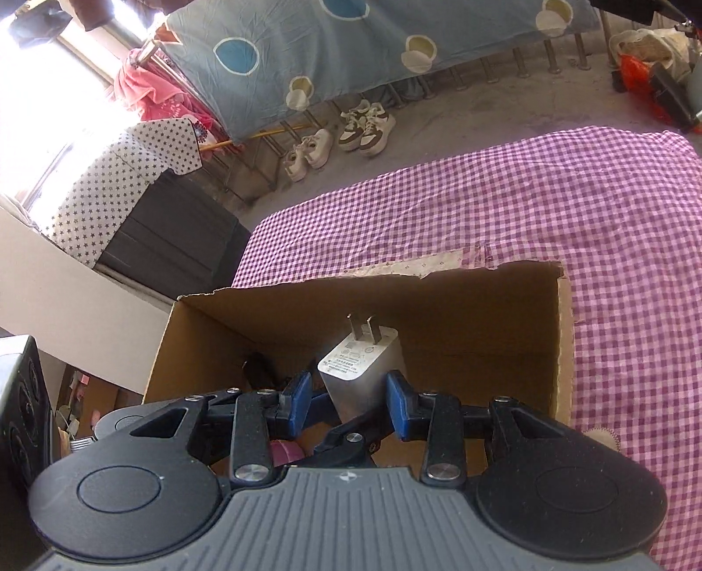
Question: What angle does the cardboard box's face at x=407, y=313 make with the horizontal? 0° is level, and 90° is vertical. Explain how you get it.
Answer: Normal (right, down, forward): (-0.24, 0.86, -0.44)
Up: (-0.57, -0.43, -0.70)
Result: 86 deg

